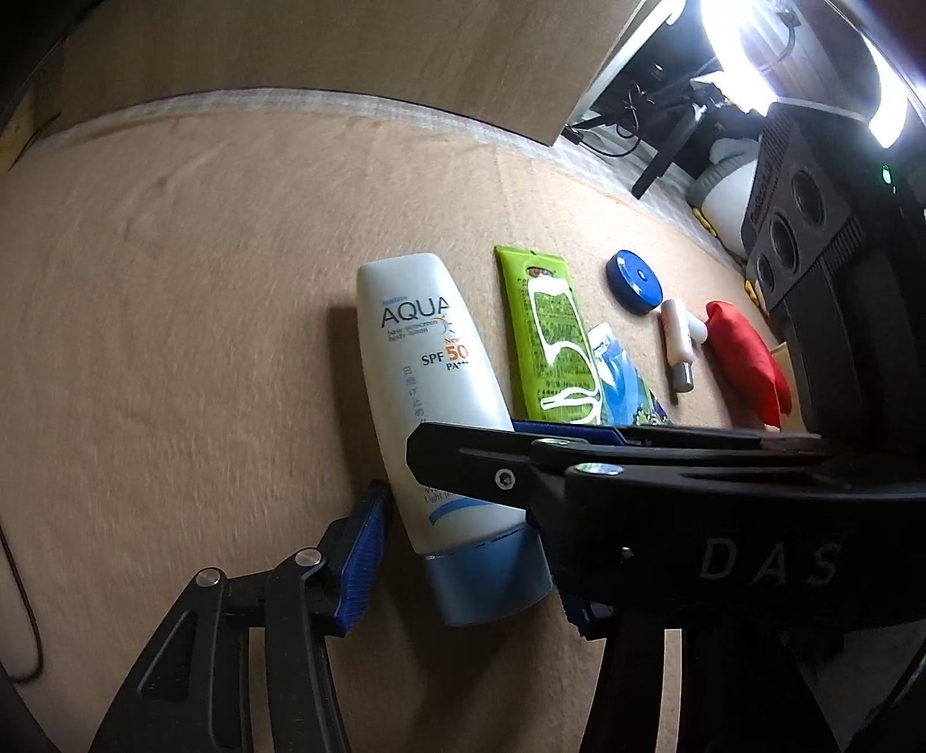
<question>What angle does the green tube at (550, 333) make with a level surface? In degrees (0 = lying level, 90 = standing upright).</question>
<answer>4°</answer>
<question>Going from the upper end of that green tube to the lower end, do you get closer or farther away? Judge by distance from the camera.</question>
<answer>closer</answer>
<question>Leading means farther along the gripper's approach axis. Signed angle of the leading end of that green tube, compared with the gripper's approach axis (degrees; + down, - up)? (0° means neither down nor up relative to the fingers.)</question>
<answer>-52</answer>
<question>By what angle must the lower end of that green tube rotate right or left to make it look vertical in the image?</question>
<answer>turn it 14° left</answer>
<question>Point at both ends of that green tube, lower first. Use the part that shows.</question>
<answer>(572, 430) and (523, 237)</answer>
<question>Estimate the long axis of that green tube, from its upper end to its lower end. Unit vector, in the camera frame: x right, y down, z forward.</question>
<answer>[0.09, 0.90, -0.44]</answer>
